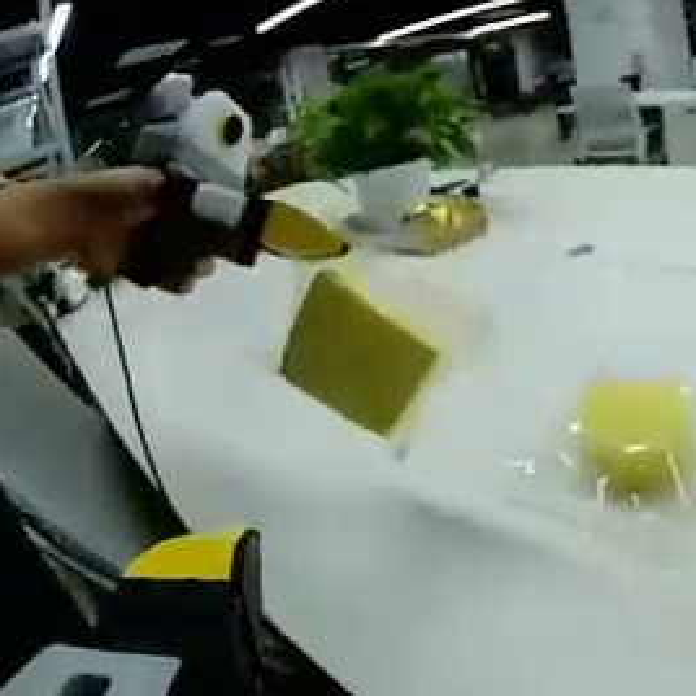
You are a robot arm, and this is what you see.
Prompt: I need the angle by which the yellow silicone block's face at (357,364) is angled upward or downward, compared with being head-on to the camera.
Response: 15 degrees down

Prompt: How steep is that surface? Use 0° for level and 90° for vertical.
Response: 73 degrees

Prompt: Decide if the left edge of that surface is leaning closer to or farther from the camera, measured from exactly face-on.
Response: Farther

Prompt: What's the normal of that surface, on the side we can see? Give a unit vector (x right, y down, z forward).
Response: x=-0.38, y=0.21, z=-0.90

